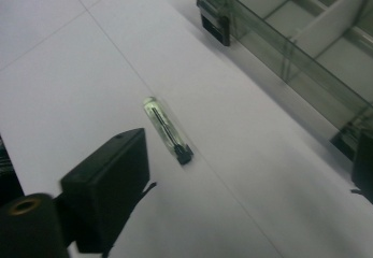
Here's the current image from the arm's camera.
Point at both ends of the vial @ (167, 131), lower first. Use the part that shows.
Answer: (188, 162) and (146, 98)
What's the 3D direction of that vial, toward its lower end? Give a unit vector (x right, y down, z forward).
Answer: [0.50, 0.72, -0.48]
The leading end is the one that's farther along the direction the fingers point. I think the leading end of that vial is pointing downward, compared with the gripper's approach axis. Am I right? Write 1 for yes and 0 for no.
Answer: 0
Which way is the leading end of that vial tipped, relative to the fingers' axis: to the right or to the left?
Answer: to the left
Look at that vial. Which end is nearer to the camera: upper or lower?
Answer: the lower end
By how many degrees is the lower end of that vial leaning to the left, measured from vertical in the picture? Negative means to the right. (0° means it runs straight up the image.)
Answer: -33
